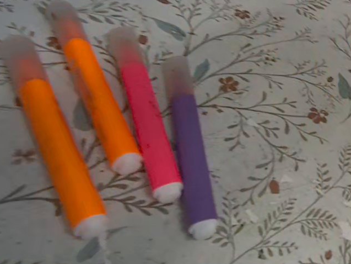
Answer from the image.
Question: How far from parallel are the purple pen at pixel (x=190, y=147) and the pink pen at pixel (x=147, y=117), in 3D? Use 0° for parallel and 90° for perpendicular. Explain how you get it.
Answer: Ends: upper (x=175, y=56); lower (x=205, y=238)
Axis, lower to upper (right, down, forward): (-0.12, -0.80, 0.59)
Other ends: upper (x=120, y=27); lower (x=172, y=202)
Other axis, lower to upper: (-0.25, -0.79, 0.56)
Result: 8°

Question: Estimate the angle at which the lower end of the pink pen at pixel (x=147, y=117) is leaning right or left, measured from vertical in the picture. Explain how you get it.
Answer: Ends: lower (x=172, y=202); upper (x=120, y=27)
Result: 17° right

